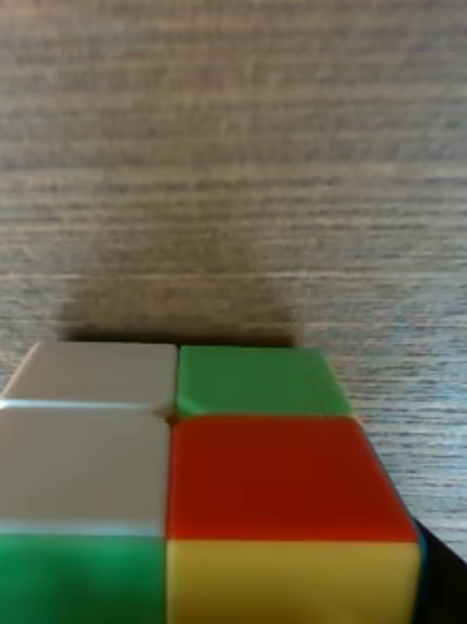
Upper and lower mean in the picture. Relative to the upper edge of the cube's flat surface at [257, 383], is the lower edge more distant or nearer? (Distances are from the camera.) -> Nearer.
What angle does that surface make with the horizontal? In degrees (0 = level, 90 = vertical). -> 87°.
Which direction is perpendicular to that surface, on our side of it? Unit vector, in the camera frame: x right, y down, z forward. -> (0.04, -0.95, -0.31)
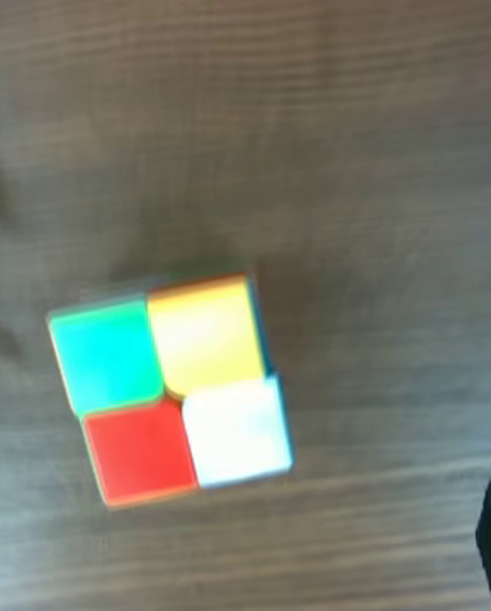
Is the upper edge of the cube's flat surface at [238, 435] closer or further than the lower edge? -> Closer.
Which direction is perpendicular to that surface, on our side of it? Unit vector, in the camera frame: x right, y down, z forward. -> (0.08, 0.20, -0.98)
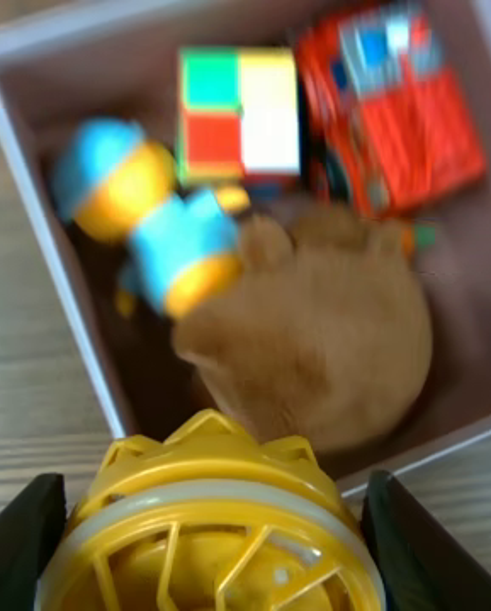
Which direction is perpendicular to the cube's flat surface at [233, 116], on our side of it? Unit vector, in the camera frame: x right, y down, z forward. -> (0.13, -0.04, -0.99)
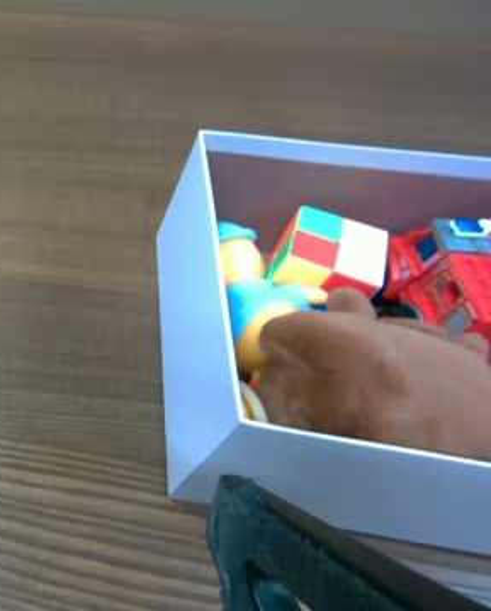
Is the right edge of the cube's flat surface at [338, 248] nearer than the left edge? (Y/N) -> N
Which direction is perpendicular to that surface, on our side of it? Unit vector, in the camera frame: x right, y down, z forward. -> (0.35, -0.57, -0.74)
